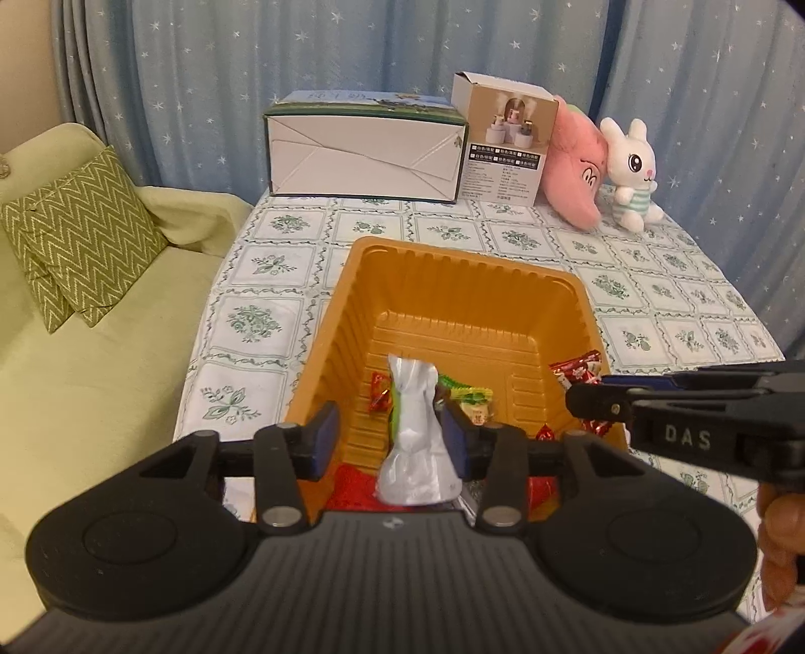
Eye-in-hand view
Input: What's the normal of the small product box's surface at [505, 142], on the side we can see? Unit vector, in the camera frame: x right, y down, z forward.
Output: x=0.04, y=0.70, z=-0.71
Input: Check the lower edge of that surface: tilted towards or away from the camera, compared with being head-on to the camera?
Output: away
